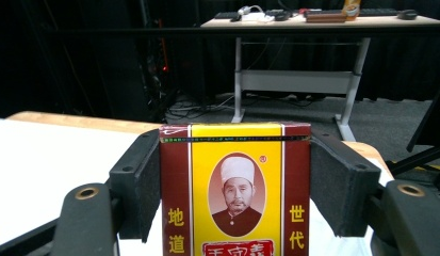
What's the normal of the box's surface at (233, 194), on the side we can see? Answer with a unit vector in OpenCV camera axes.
x=0.06, y=0.06, z=-1.00

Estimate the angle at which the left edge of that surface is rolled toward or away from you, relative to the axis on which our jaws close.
toward me by 1 degree

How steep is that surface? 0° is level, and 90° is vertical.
58 degrees

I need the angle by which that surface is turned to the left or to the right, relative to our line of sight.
to the right by 7 degrees

